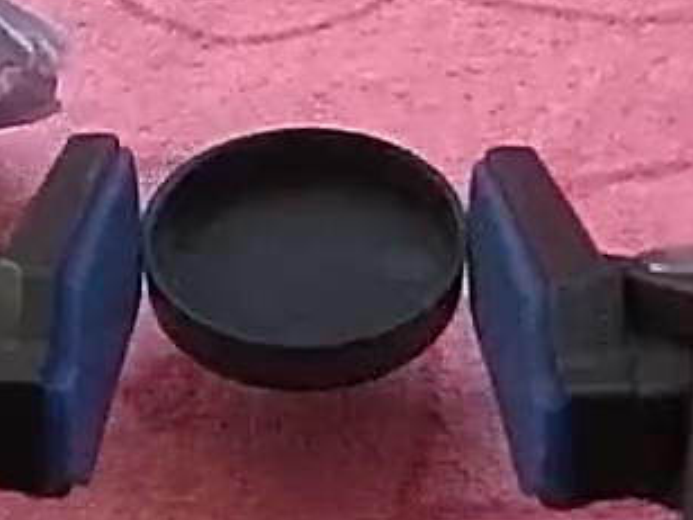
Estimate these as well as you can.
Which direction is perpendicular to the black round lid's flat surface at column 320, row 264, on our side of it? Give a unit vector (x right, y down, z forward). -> [0.00, -0.06, -1.00]
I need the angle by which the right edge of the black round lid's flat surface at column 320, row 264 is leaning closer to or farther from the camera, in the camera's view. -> closer by 1 deg
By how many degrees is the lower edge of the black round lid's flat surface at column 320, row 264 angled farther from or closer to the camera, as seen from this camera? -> closer by 3 deg
